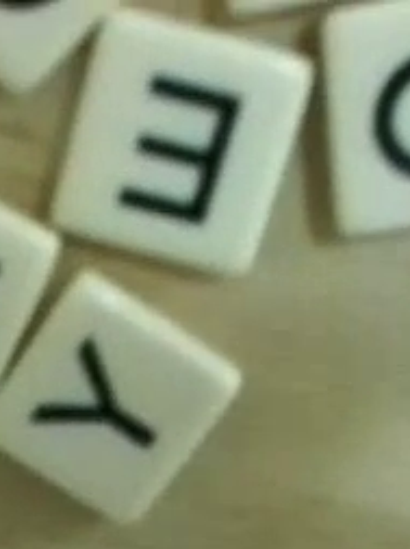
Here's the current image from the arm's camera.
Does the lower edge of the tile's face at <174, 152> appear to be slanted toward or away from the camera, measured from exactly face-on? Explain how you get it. Normal (right, down, forward): [0.03, 0.27, -0.96]
Result: Away from the camera
